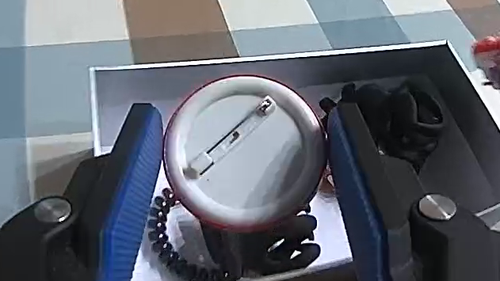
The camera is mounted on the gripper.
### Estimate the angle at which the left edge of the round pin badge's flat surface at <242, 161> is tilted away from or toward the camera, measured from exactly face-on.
away by 1 degree

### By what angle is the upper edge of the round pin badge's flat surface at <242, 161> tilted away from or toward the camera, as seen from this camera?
away by 14 degrees

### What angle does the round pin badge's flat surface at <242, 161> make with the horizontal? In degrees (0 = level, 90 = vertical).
19 degrees

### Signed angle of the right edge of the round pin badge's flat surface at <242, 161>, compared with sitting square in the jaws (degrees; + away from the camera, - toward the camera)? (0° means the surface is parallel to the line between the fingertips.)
-2

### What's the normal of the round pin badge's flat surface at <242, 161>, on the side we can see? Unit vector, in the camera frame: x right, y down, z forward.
[-0.01, -0.29, -0.96]

